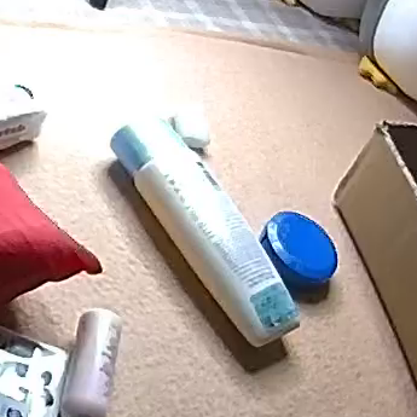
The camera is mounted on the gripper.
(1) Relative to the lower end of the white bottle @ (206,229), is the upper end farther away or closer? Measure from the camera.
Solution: Farther away.
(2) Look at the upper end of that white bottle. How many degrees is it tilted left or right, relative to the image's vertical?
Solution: 35 degrees left.
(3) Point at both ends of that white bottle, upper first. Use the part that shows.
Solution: (127,123) and (279,339)
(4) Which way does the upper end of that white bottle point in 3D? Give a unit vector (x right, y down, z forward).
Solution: (-0.57, -0.74, 0.35)
